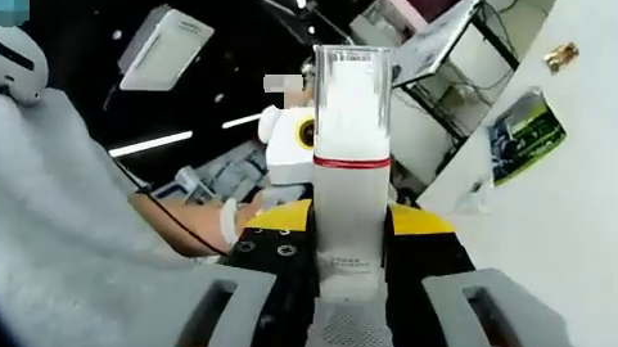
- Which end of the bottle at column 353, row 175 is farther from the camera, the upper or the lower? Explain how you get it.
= Ends: upper column 351, row 46; lower column 354, row 302
Axis, lower to upper (right, down, forward): x=-0.04, y=-0.94, z=-0.35
Result: lower
